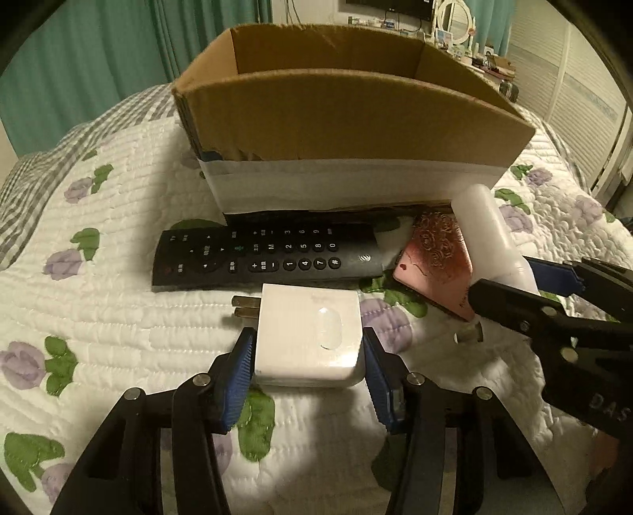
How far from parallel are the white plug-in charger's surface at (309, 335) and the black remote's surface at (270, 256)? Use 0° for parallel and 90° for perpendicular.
10 deg
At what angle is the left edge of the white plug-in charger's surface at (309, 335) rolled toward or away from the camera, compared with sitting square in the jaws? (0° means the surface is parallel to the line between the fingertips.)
toward the camera by 6 deg
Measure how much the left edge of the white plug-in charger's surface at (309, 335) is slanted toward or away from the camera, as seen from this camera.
toward the camera by 8 deg
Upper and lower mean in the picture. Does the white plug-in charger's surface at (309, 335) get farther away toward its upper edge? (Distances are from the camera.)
yes
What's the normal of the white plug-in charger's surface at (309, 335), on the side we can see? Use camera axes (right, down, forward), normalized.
[0.15, -0.59, -0.79]
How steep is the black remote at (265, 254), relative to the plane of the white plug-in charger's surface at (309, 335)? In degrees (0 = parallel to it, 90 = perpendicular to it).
2 deg
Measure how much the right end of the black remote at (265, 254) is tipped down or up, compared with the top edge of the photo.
up by 3 deg
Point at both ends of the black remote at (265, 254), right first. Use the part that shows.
(381, 250) and (150, 262)
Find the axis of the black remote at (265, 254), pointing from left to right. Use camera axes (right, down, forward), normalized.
[0.98, -0.04, 0.17]
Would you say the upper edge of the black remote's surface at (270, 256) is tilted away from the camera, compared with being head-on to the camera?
yes
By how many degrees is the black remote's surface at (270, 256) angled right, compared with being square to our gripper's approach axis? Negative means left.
6
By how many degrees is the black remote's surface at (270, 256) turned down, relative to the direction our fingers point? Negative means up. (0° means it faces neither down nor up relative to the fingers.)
-39
